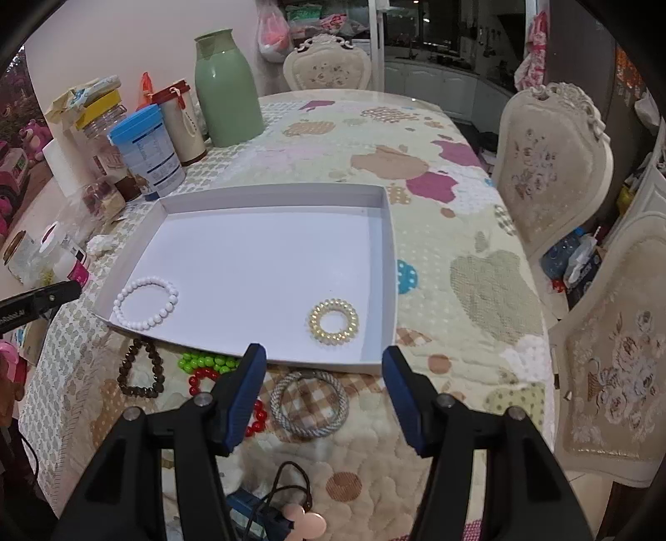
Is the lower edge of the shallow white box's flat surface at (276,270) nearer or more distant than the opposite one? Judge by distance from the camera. Nearer.
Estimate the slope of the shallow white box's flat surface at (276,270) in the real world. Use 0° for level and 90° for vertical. 0°.
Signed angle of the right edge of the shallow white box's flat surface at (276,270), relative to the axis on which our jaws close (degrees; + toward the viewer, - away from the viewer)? 5
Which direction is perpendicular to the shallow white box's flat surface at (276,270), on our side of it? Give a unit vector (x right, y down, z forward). x=-0.05, y=-0.60, z=-0.79
